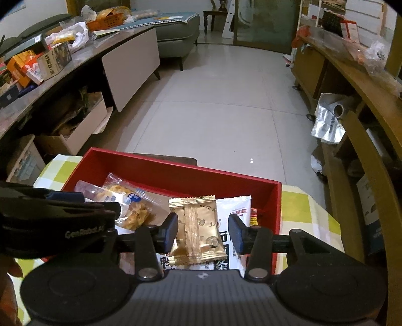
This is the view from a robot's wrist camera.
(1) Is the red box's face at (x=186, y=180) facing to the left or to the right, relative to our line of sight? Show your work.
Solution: Normal (right, down, forward): [-0.25, 0.69, -0.68]
Result: To the left.
